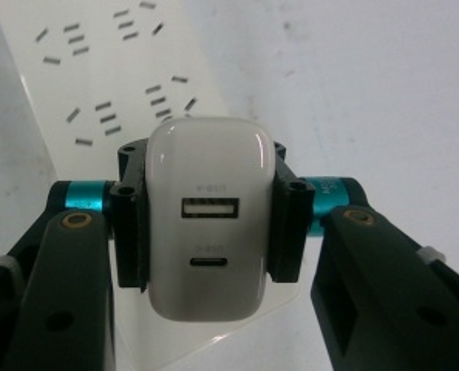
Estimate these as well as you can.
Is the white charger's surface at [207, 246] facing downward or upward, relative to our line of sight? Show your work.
Normal (right, down, forward): x=0.17, y=0.22, z=-0.96
Result: downward
